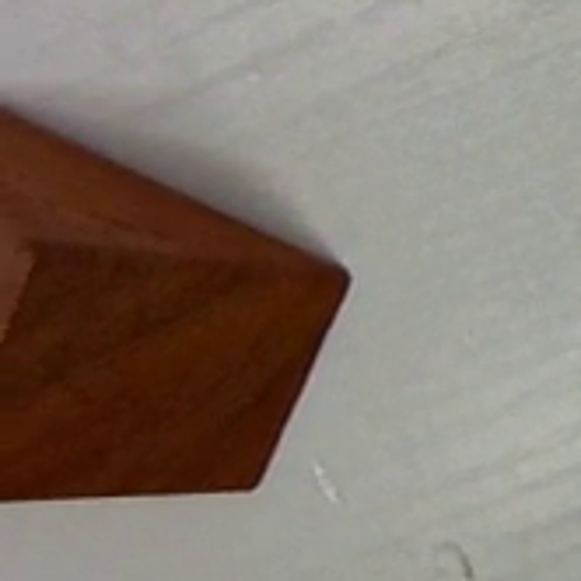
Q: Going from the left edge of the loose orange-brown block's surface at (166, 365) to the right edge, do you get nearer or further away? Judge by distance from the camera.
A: further away
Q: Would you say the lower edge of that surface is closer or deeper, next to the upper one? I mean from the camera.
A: deeper
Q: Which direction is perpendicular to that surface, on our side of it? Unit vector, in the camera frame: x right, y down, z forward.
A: x=0.30, y=0.55, z=-0.78
